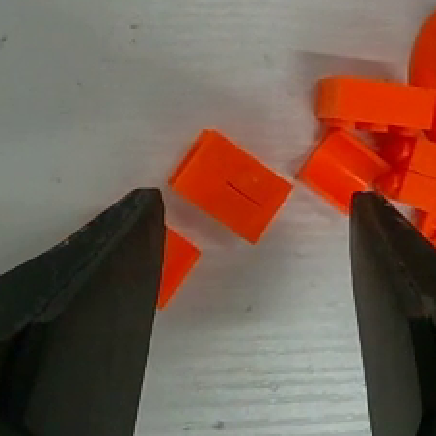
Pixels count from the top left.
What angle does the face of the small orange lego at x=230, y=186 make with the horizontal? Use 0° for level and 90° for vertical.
5 degrees
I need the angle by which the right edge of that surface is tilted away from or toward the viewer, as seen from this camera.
6 degrees away
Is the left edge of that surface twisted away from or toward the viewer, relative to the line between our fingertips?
toward
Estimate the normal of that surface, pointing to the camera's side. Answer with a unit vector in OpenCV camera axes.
(0.08, 0.07, -0.99)
